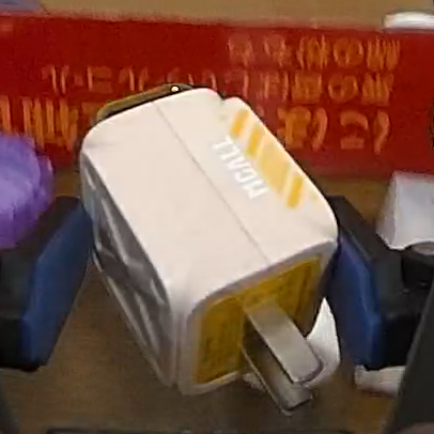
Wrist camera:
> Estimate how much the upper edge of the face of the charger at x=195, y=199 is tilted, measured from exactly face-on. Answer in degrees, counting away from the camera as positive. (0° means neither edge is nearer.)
36
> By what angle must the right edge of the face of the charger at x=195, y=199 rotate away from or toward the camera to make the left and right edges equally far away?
turn it toward the camera by 1 deg
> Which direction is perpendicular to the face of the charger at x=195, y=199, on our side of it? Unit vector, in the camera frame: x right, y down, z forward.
[0.04, -0.57, -0.82]
